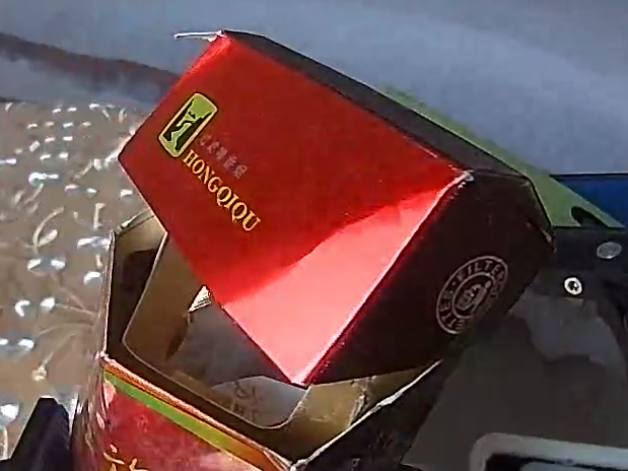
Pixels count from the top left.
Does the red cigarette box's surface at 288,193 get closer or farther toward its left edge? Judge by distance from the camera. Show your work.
Normal (right, down, forward): [-0.44, -0.27, -0.86]
Result: Farther
